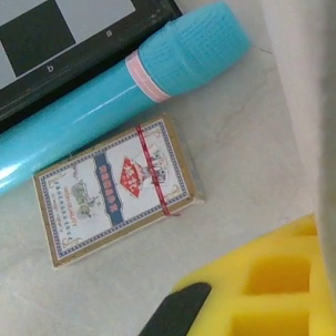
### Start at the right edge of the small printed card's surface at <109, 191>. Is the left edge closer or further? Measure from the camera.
further

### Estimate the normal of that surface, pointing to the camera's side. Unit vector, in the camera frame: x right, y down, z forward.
(-0.42, -0.13, -0.90)

